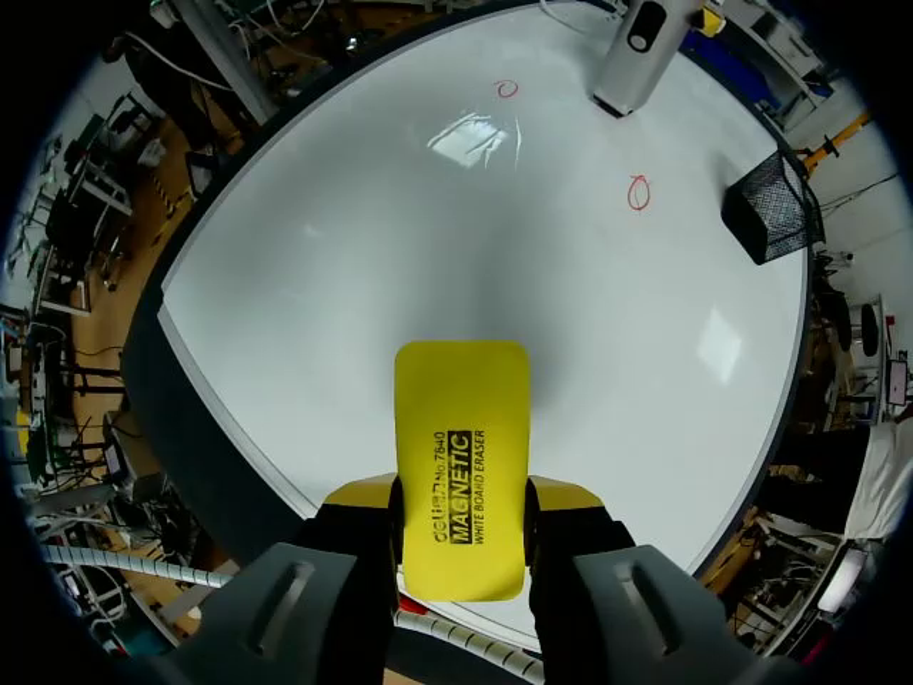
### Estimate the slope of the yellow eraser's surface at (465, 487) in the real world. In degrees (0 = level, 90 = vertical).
4 degrees

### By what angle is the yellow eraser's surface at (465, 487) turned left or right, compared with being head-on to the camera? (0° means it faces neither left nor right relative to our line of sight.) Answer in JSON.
{"direction": "right", "degrees": 3}

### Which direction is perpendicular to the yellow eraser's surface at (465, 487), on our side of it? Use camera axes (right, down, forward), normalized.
[0.02, -0.17, -0.99]

